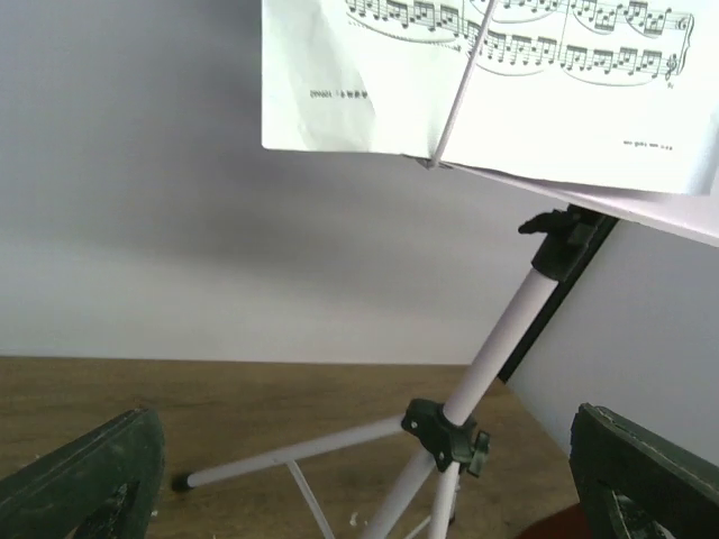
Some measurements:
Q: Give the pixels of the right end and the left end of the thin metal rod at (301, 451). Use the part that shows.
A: (404, 423) and (186, 481)
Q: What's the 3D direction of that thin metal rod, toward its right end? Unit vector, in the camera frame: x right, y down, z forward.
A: (0.80, -0.39, -0.46)
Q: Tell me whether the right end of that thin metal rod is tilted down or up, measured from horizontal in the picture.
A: up
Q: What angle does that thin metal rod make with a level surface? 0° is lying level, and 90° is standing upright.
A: 54°
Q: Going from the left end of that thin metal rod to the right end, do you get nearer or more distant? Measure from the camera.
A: nearer
